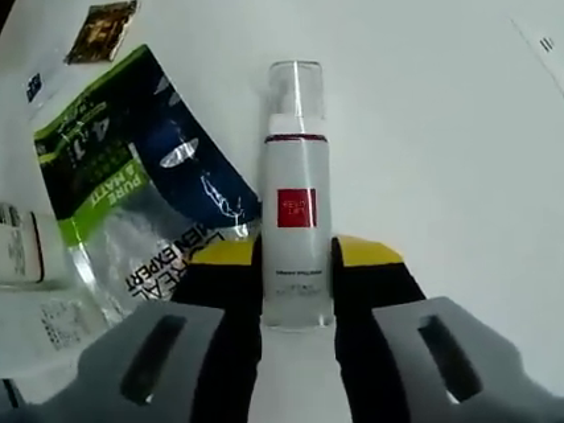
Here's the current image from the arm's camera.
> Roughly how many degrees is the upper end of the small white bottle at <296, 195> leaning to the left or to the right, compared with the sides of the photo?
To the left by 1°.
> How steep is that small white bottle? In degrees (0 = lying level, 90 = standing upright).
5°.
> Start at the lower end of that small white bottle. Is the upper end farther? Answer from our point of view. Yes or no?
Yes.
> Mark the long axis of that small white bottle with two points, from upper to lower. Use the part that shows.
<293, 61> and <299, 328>
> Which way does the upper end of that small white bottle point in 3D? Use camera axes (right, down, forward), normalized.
x=0.00, y=-0.98, z=0.19
